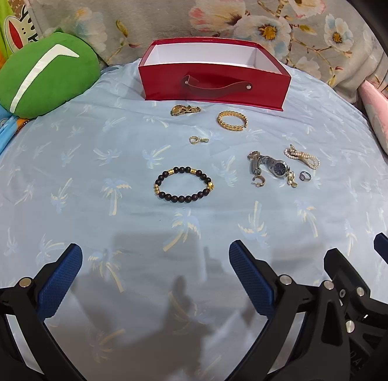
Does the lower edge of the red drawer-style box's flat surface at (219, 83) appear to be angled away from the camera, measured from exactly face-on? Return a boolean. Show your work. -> Normal (right, down, forward): x=-0.05, y=0.88, z=-0.48
Result: true
